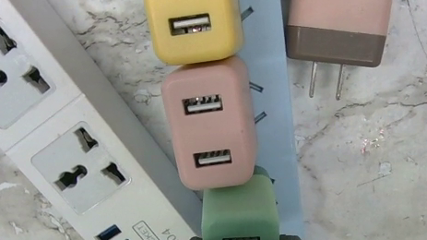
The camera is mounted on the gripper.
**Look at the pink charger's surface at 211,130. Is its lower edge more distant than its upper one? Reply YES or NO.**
YES

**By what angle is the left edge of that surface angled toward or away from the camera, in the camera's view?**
Away by 8 deg.

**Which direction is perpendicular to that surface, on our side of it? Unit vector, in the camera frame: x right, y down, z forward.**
[-0.13, 0.20, -0.97]

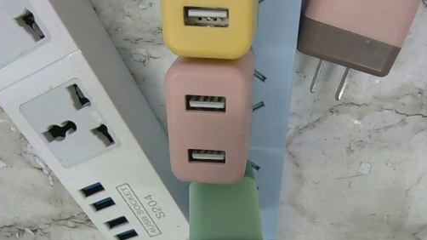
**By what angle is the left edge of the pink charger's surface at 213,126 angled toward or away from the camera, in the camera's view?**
Away by 7 deg.

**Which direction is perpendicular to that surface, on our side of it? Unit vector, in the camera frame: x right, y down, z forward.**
[-0.11, 0.37, -0.92]

